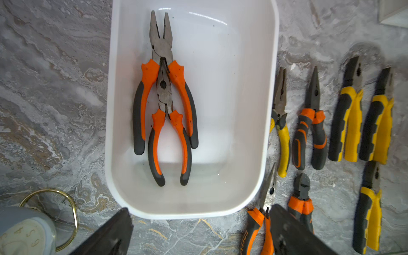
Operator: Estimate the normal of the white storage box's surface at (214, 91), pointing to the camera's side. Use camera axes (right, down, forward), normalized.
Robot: [0.21, 0.05, -0.98]
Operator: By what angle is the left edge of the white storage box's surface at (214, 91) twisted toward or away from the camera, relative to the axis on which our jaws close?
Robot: Toward the camera by 11°.
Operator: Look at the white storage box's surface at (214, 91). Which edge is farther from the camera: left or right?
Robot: The right edge.
